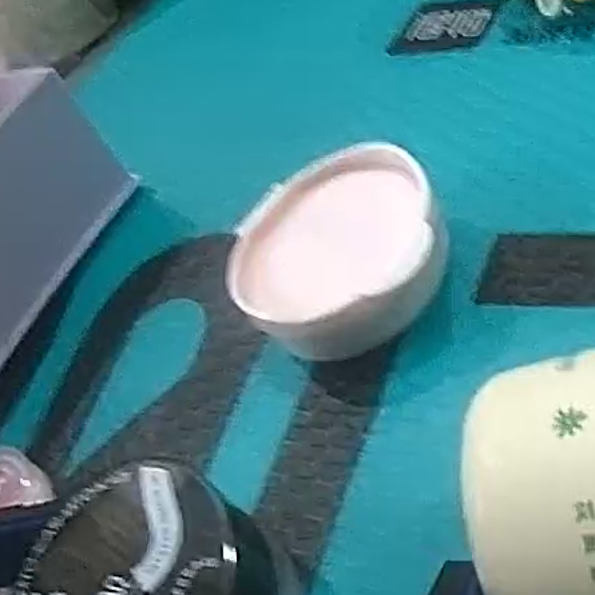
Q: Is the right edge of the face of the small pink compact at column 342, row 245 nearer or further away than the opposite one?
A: nearer
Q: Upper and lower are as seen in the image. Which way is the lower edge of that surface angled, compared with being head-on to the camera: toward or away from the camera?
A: toward the camera
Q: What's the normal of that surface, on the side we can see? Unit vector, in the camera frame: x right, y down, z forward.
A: [-0.54, -0.61, -0.58]
